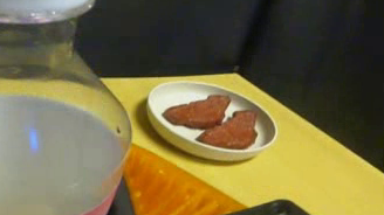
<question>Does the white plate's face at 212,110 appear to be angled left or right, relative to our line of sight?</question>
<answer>right</answer>
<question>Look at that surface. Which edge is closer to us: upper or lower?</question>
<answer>lower</answer>
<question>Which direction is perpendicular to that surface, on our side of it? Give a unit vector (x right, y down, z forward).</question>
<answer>(0.36, -0.79, -0.50)</answer>
